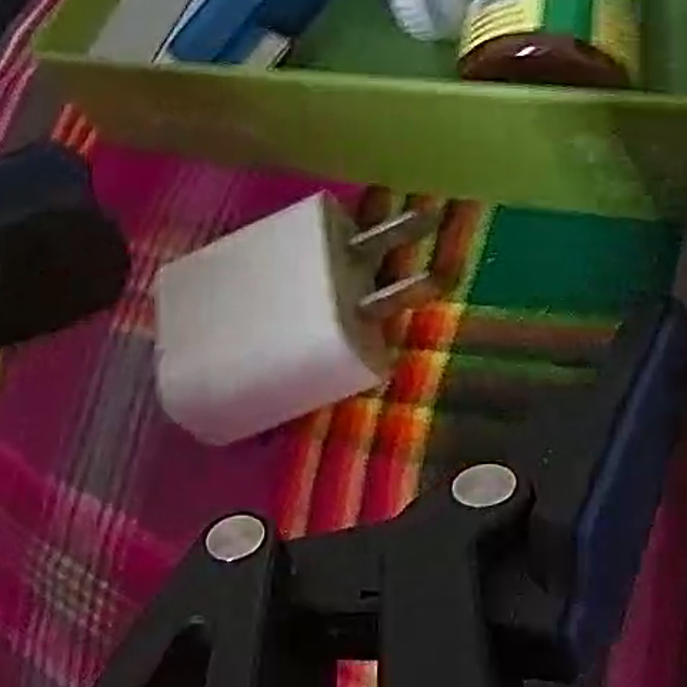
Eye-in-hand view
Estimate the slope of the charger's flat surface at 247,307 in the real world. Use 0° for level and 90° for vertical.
1 degree
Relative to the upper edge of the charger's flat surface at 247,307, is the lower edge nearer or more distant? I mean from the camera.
nearer
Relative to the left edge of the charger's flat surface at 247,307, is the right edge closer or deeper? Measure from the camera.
closer
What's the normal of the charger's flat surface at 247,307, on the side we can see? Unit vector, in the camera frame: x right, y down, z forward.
x=-0.52, y=-0.38, z=-0.77
